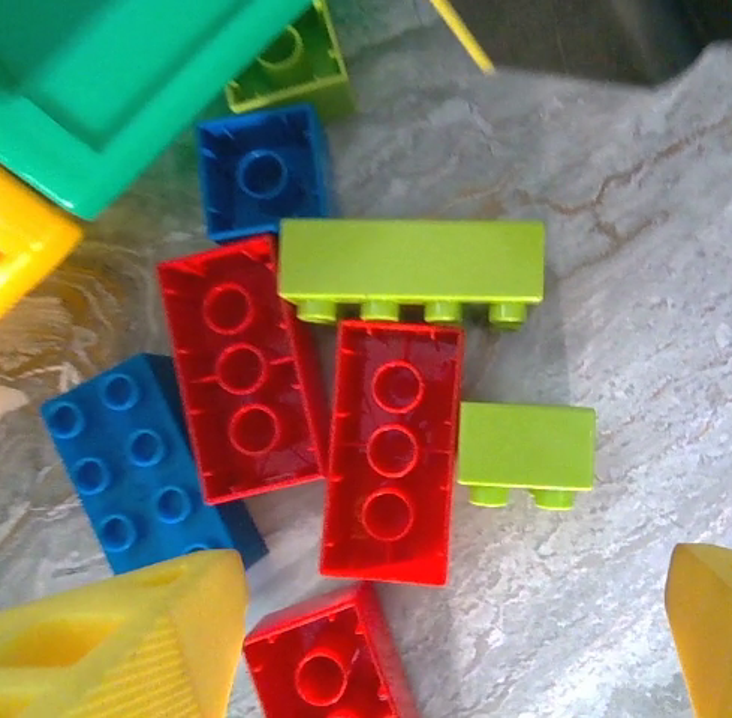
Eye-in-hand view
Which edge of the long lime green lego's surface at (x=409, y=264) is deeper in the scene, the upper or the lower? upper
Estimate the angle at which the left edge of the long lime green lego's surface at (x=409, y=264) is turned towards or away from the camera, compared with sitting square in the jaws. away by 2 degrees
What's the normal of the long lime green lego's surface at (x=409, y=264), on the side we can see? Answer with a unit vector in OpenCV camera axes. [-0.17, -0.07, -0.98]
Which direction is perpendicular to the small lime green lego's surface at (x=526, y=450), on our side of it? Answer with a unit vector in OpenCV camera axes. [-0.18, -0.07, -0.98]
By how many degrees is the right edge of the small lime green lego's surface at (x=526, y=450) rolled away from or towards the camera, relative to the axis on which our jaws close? towards by 2 degrees
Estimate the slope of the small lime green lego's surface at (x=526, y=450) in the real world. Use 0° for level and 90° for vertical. 0 degrees
